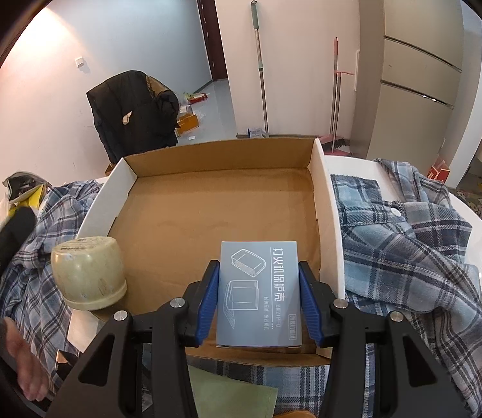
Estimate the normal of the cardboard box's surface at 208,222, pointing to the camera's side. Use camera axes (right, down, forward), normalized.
x=-0.17, y=-0.58, z=-0.79

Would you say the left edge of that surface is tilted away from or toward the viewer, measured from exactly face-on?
away from the viewer

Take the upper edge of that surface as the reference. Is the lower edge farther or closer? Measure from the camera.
closer

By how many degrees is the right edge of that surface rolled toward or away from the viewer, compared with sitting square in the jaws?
toward the viewer by 6 degrees

